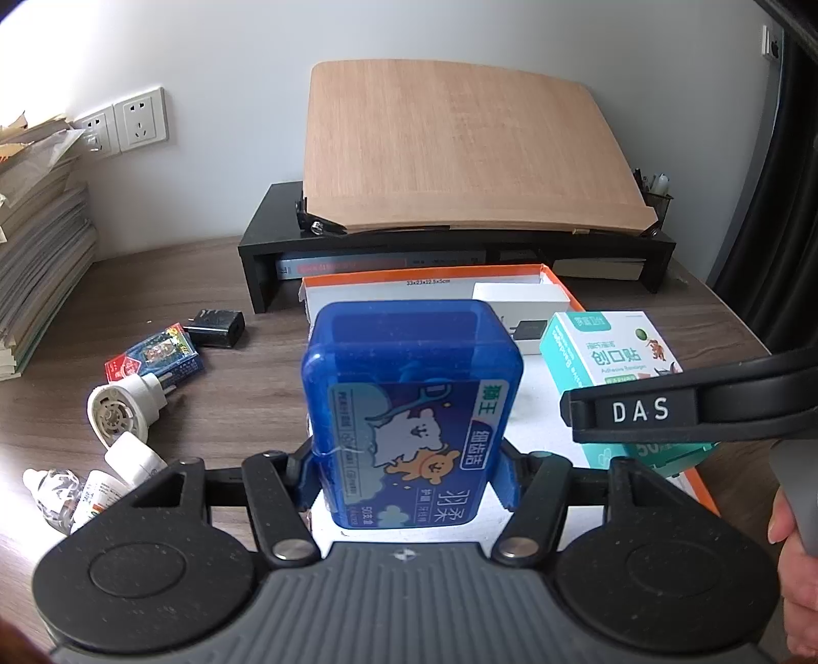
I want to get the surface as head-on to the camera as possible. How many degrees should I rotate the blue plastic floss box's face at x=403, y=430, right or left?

turn it left by 7°

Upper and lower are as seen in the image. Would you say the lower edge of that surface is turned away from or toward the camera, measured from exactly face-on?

away

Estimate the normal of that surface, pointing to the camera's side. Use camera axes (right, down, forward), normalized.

[0.10, 0.50, -0.86]

